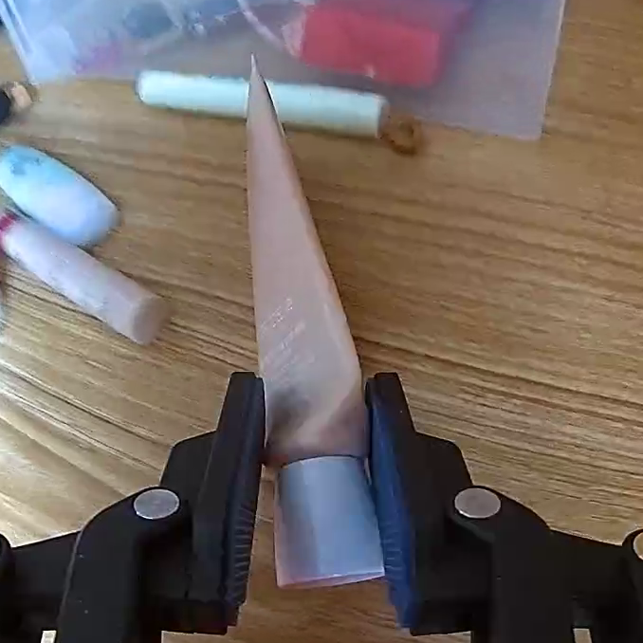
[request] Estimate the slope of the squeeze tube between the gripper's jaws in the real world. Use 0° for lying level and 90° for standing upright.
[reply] 3 degrees.
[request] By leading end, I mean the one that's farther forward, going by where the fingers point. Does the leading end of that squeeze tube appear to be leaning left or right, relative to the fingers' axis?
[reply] Left.
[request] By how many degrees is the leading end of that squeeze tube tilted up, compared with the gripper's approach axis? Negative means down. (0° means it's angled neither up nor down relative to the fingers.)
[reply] 30
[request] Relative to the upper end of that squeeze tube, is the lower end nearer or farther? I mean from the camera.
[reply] Nearer.
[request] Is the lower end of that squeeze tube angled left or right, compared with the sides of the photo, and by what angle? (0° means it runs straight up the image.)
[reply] Right by 10 degrees.
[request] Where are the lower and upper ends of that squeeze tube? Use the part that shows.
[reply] (345, 584) and (257, 65)
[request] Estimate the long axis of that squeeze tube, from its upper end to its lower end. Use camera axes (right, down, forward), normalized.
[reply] (0.16, 0.78, -0.61)
